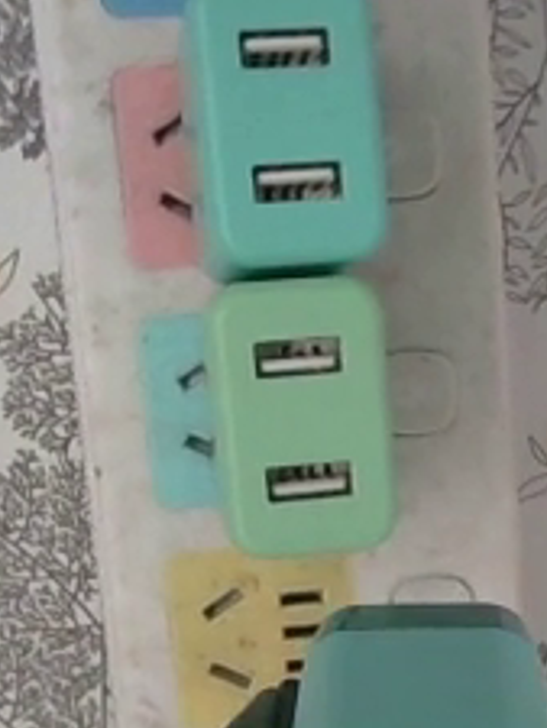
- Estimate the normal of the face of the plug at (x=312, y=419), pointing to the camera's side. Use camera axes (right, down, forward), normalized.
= (0.05, 0.03, -1.00)
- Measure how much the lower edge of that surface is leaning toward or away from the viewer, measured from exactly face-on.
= away from the viewer by 4 degrees
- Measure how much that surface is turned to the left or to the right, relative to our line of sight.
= to the right by 5 degrees
